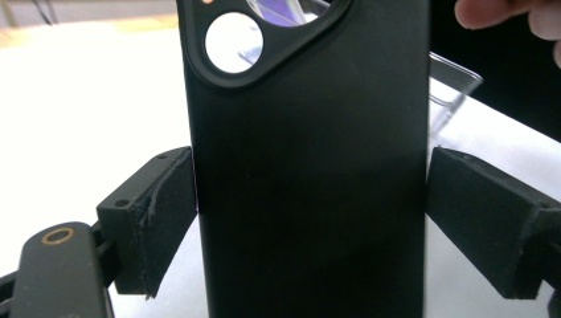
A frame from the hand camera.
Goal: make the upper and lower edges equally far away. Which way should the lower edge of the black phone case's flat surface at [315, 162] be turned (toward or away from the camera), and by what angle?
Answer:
turn it 2 deg toward the camera
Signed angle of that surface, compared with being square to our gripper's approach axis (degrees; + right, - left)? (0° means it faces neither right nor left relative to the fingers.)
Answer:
1
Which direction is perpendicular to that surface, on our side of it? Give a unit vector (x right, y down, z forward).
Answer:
[0.02, 0.02, -1.00]
